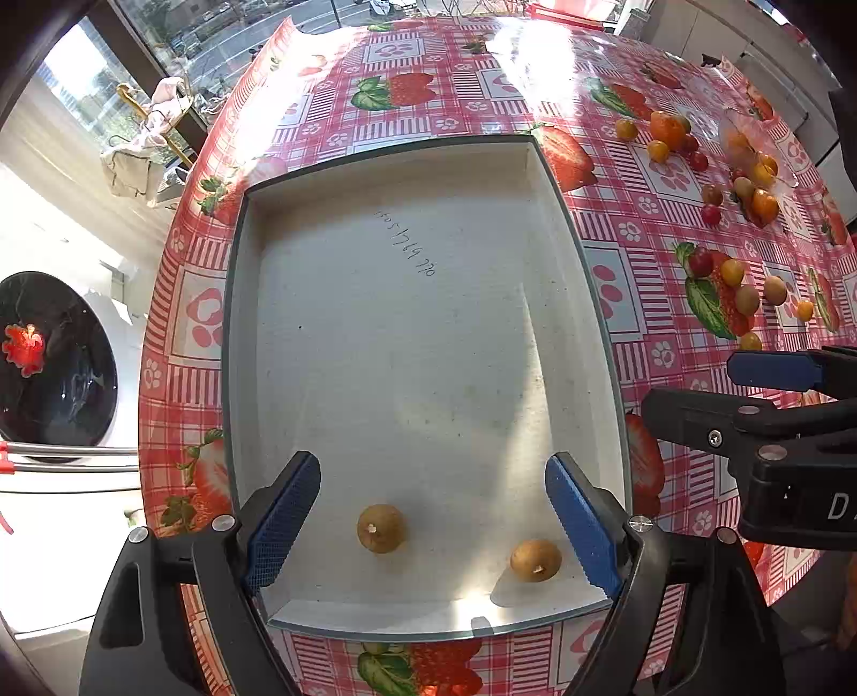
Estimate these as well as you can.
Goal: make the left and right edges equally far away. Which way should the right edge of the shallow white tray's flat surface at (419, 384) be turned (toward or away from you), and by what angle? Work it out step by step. Normal (right, down, forward): x=-0.09, y=-0.23, z=-0.97
Result: turn it 7° away from me
